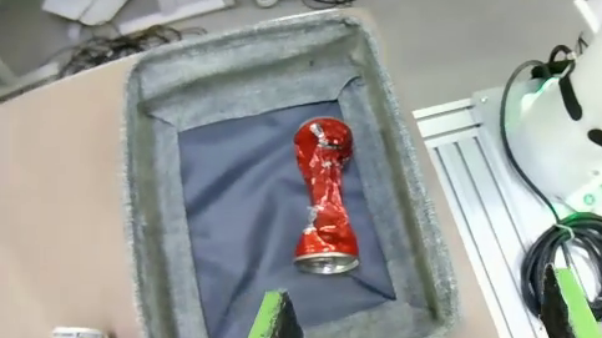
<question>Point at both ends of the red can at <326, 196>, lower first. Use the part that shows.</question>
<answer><333, 274> and <320, 117></answer>
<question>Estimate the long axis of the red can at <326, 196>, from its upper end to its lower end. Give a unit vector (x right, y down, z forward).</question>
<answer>x=0.04, y=0.85, z=-0.53</answer>
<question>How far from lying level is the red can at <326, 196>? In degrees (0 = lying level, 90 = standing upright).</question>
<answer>8°</answer>
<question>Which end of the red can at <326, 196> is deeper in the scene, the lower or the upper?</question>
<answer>upper</answer>
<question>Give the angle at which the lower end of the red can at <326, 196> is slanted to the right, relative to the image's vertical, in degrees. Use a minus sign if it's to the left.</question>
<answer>5</answer>
